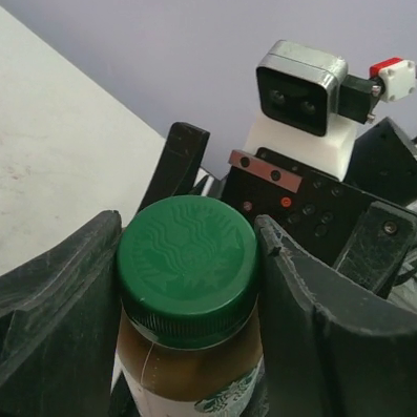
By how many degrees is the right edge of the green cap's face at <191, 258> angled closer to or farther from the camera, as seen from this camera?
4° closer.

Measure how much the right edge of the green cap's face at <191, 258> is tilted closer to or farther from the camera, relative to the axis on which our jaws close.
2° closer.

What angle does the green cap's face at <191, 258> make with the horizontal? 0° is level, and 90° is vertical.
38°.

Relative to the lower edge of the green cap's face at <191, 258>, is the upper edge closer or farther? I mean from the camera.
Farther.

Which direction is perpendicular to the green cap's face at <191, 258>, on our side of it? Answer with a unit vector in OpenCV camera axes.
x=-0.03, y=-0.60, z=-0.80

